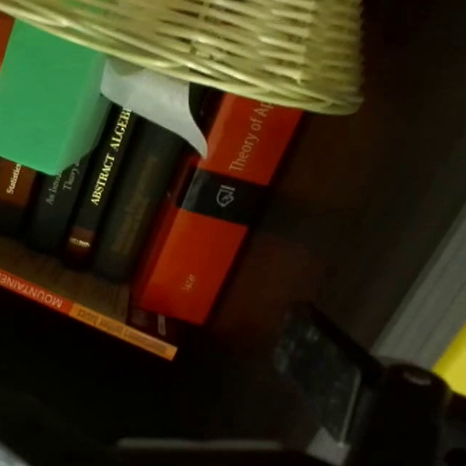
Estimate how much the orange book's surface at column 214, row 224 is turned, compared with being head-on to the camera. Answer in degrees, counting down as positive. 19
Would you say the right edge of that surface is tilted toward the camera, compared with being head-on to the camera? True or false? False.
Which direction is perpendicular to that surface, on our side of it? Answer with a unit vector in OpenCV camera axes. [0.23, 0.33, -0.91]
